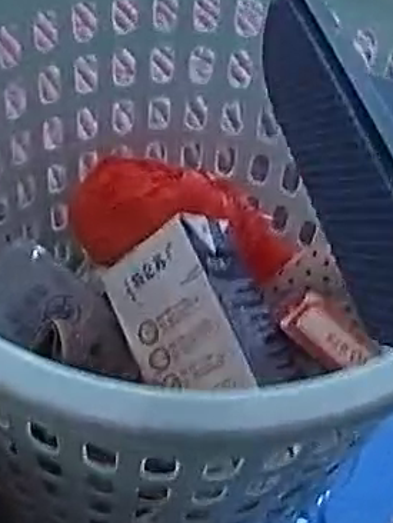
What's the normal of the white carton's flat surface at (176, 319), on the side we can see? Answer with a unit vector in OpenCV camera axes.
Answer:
[-0.54, -0.04, -0.84]
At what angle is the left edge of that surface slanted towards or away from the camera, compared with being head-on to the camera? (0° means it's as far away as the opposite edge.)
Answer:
34° away from the camera
